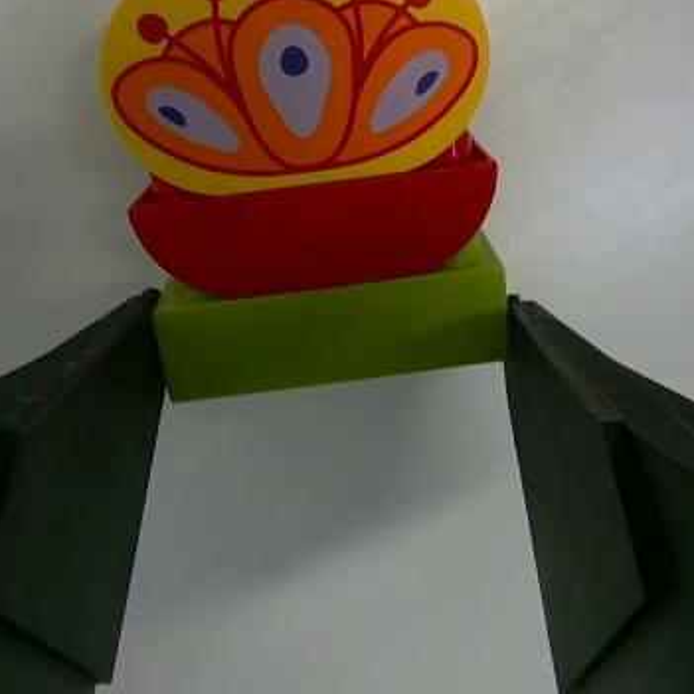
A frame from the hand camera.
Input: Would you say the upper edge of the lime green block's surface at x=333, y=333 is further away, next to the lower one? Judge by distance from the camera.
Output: No
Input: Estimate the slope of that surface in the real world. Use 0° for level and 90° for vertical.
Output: 1 deg
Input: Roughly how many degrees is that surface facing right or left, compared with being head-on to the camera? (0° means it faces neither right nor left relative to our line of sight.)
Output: Right by 3 deg
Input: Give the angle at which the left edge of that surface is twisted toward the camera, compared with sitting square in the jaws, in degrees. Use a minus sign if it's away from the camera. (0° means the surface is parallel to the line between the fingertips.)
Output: 5
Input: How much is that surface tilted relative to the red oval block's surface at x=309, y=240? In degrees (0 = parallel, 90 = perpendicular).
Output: 8 deg
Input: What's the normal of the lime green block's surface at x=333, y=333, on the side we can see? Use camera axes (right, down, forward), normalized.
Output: [0.06, 0.45, -0.89]
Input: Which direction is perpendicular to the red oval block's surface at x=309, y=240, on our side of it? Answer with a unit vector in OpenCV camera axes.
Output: [0.04, 0.57, -0.82]
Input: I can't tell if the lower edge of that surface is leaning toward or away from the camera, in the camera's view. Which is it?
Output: Away from the camera
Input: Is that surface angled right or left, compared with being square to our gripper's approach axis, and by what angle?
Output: Right by 4 deg
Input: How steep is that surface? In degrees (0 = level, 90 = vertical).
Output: 9 deg
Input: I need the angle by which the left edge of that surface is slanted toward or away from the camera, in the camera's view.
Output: 0 deg
